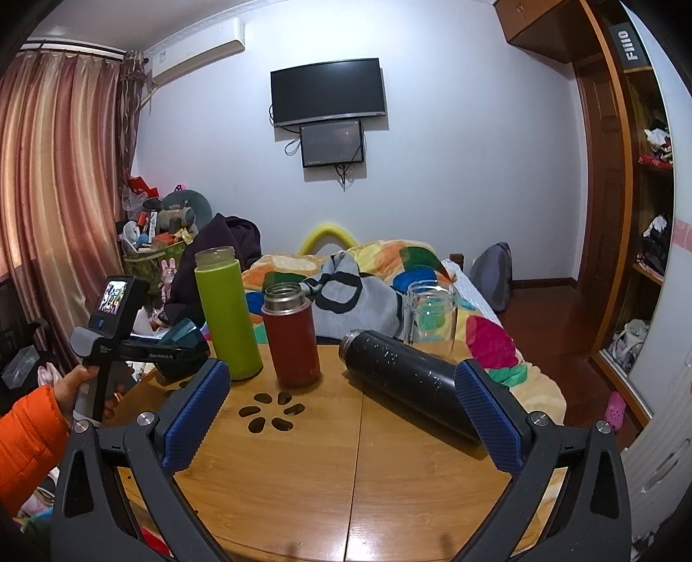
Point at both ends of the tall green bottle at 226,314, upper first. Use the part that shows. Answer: 212,248 and 246,378
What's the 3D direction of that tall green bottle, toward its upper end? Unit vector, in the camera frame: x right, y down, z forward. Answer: [-0.09, -0.95, -0.29]
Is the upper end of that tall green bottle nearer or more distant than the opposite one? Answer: Nearer.
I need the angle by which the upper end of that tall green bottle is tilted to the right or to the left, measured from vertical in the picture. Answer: 15° to the left.
